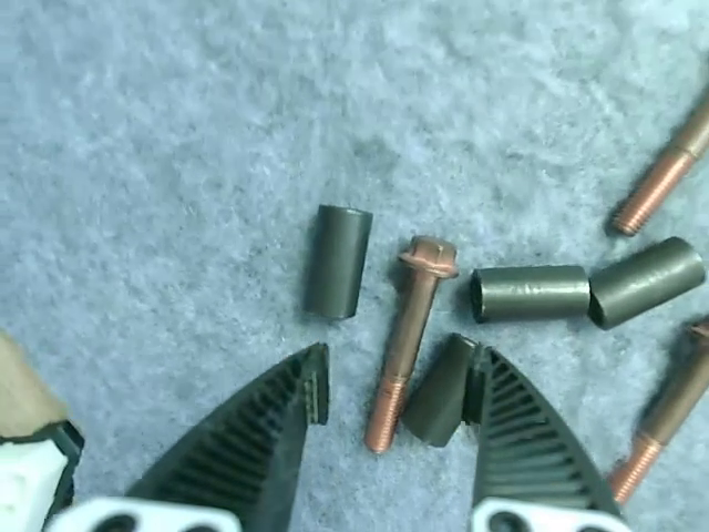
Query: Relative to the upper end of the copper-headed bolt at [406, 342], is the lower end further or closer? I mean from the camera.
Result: further
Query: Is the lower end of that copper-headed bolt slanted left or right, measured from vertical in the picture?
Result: left
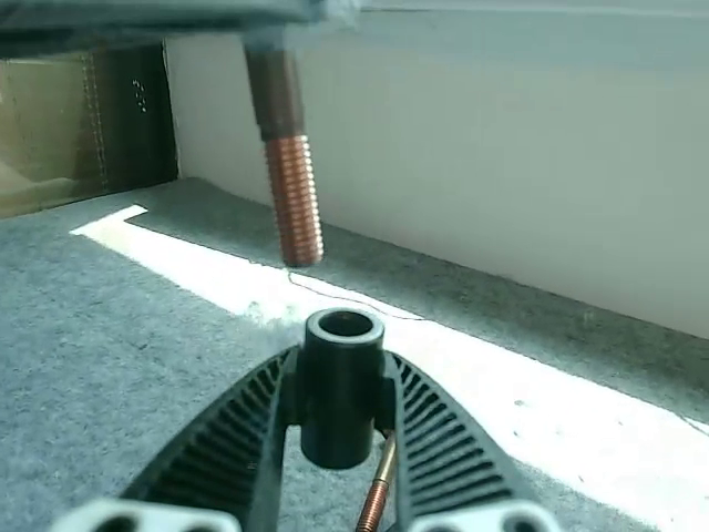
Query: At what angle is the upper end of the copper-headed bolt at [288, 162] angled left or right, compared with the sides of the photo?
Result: left by 9 degrees
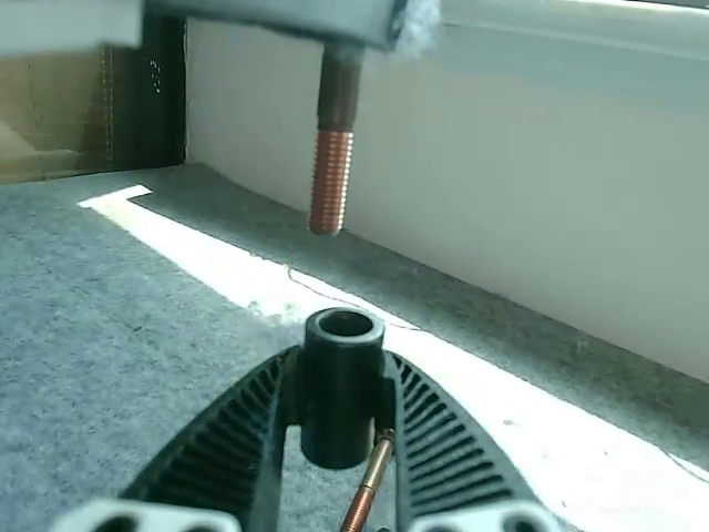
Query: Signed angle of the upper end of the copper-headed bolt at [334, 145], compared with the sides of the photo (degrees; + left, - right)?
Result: -7
